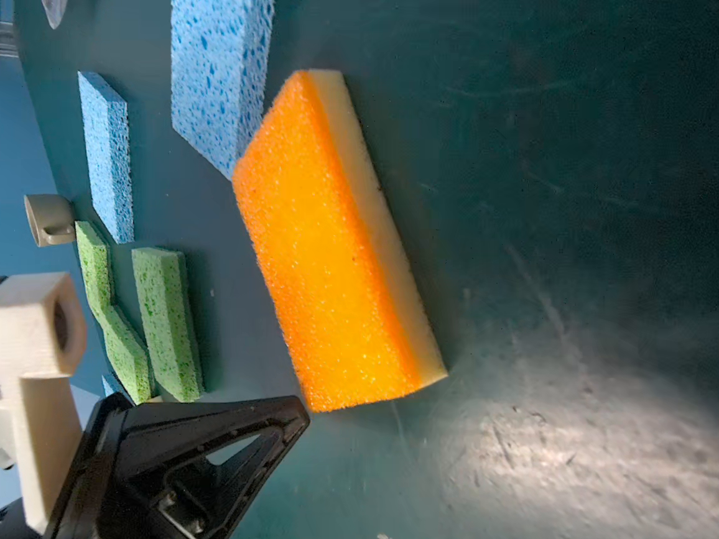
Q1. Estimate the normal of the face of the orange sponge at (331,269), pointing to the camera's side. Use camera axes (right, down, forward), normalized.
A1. x=-0.70, y=0.17, z=-0.69

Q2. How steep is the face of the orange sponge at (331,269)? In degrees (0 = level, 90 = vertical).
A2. 1°

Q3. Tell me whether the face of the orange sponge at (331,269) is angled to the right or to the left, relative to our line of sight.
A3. left

